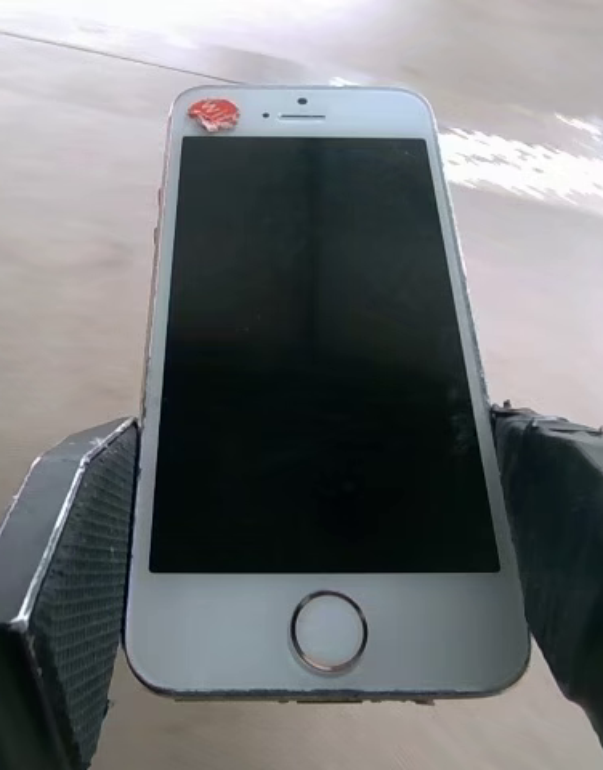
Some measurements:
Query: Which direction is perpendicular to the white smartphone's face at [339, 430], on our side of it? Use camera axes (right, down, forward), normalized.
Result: x=0.04, y=-0.47, z=-0.88
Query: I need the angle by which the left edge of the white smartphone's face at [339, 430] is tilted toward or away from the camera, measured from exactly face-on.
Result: 6° toward
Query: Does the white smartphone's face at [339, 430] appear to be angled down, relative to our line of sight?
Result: nope
